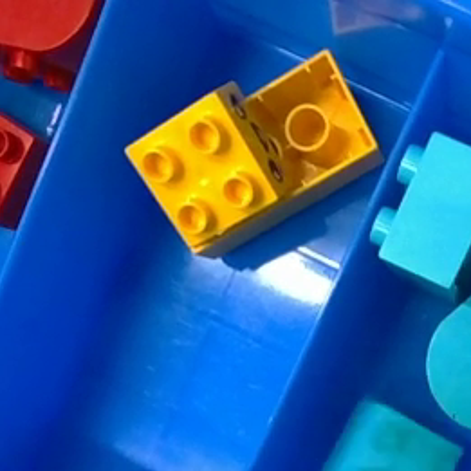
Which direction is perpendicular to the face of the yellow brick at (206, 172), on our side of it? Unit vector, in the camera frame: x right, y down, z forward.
(-0.25, 0.30, -0.92)
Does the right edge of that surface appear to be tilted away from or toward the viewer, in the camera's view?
Toward.
